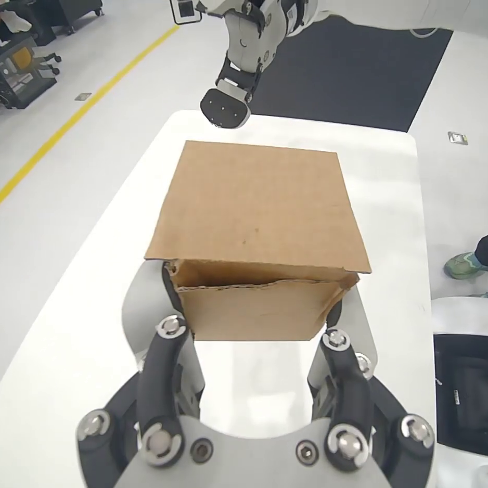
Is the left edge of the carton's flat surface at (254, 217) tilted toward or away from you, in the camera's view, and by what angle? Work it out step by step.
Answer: Normal (right, down, forward): x=0.02, y=-0.65, z=-0.76
Result: 4° toward.
